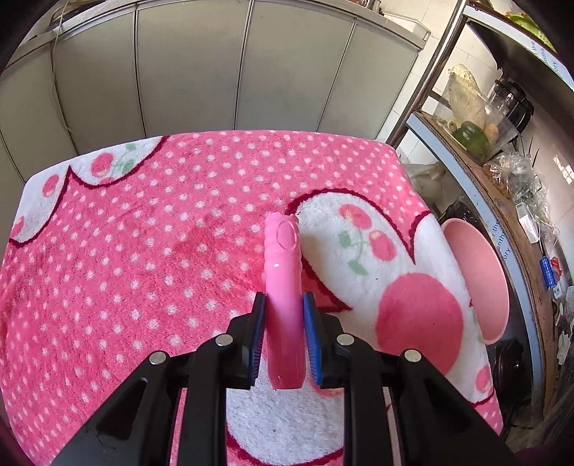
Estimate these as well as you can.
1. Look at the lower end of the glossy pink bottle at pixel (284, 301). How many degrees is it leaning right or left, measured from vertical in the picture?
1° right
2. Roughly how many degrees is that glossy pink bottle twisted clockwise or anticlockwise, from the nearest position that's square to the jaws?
1° anticlockwise
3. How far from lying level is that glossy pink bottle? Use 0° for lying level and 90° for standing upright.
3°
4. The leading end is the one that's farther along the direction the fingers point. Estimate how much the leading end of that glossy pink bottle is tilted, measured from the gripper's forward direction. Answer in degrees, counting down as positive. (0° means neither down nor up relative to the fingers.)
-48
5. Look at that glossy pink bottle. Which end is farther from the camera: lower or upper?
upper
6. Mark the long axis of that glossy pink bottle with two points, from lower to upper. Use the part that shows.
(286, 389) and (283, 212)
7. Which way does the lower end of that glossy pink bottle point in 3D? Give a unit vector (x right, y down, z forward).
x=0.02, y=0.87, z=-0.49
